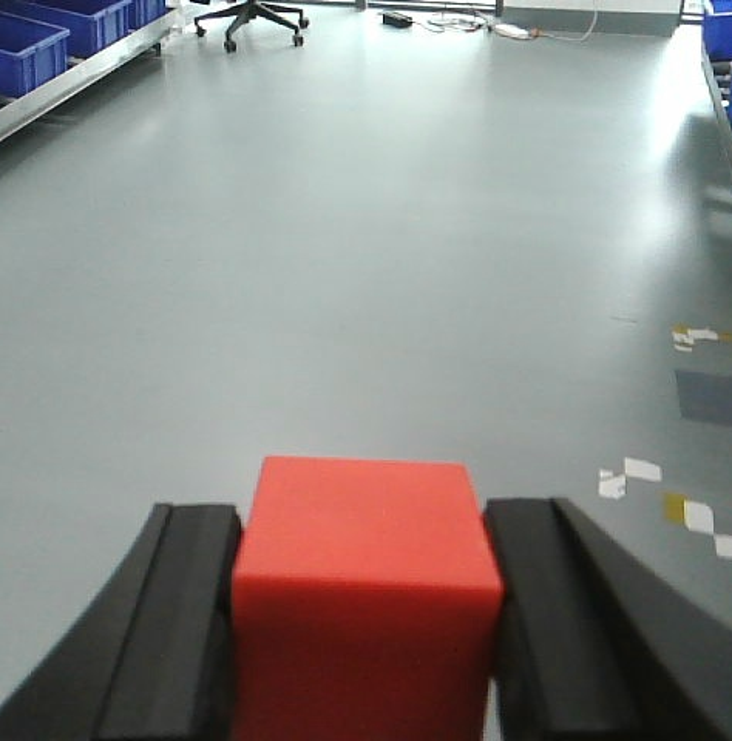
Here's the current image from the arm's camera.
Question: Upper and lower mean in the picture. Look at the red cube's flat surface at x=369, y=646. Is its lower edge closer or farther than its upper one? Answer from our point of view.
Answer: Farther.

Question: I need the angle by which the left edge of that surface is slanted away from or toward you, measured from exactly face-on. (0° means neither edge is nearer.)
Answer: 0 degrees.

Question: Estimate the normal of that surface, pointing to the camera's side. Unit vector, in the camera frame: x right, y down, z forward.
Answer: [-0.01, 0.38, -0.93]

